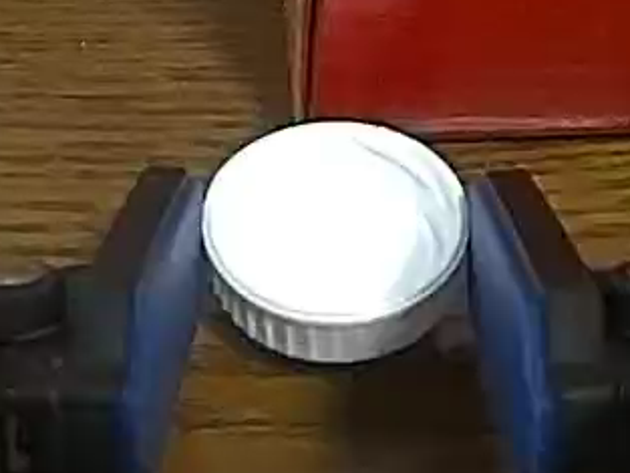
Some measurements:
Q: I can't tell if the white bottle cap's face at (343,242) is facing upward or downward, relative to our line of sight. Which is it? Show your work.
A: Normal (right, down, forward): x=0.03, y=-0.60, z=-0.80
Result: Upward
